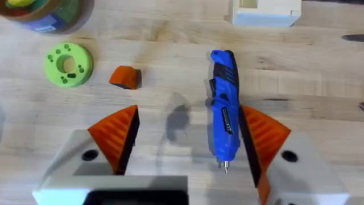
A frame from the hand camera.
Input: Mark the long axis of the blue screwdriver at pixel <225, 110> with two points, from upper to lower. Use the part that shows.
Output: <225, 49> and <225, 172>
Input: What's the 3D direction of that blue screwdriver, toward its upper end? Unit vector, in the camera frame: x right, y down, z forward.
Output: x=0.02, y=-1.00, z=0.09
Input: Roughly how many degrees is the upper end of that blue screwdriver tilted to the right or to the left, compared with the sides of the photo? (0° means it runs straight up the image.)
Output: 0°
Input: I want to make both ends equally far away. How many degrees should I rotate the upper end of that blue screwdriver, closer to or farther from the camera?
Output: turn it closer to the camera by 3°
